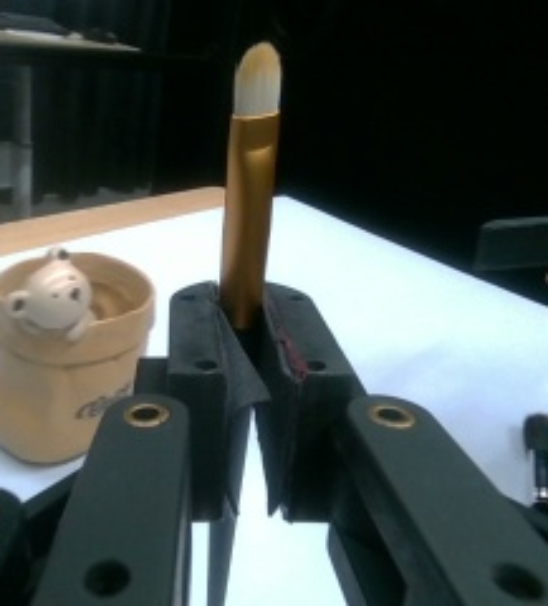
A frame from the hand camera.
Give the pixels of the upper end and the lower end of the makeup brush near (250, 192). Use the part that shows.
(263, 43) and (238, 327)
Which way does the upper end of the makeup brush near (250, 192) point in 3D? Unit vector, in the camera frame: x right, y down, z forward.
x=0.10, y=-0.94, z=-0.33
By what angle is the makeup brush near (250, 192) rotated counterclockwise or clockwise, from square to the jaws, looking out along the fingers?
Clockwise by 3°
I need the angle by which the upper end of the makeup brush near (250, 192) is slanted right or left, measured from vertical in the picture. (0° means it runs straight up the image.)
Right by 5°
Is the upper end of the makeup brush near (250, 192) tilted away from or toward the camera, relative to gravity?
Away
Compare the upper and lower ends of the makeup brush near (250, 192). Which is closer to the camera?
Upper
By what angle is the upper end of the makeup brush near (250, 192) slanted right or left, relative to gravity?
Left by 8°
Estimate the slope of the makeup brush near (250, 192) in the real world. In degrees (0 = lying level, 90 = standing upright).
78°
